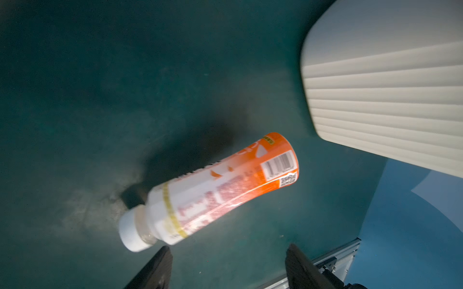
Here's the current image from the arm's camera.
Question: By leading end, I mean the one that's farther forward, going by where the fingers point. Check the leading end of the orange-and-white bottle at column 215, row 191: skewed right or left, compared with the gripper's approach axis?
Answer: Right

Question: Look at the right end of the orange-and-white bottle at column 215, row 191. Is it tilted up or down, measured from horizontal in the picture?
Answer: Up

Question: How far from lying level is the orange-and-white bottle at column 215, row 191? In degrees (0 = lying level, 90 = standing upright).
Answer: 13 degrees

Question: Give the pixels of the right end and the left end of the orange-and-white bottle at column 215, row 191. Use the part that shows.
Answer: column 293, row 151 and column 121, row 240

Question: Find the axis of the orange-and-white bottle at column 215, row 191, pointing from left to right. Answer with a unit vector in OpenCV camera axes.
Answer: [0.90, -0.41, 0.14]

